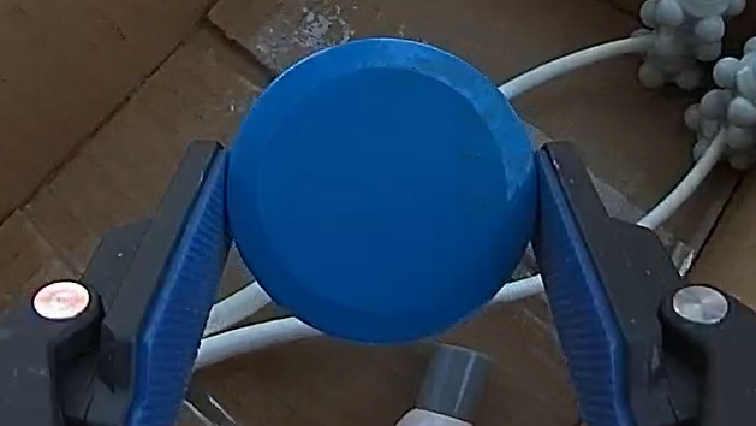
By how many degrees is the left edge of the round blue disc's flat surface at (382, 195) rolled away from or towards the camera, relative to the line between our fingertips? Away by 2°.
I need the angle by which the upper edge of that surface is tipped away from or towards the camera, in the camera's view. Towards by 4°.
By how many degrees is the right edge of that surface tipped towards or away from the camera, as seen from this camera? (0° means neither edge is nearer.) Towards by 1°.
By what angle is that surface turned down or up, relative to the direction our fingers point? Up by 28°.
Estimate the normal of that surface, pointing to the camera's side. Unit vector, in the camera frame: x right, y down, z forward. (-0.03, 0.10, -0.99)
